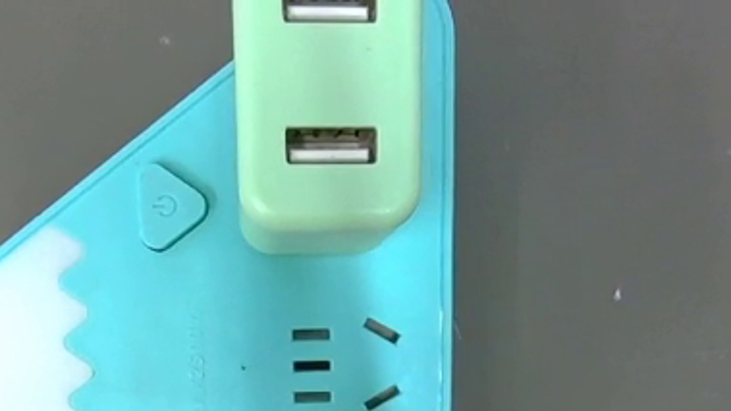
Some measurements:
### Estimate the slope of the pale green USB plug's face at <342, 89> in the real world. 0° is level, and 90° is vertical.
13 deg

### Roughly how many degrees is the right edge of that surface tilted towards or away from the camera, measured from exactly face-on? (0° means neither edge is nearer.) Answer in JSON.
{"direction": "away", "degrees": 3}

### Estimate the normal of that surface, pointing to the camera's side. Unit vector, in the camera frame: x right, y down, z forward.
(0.08, -0.02, -1.00)

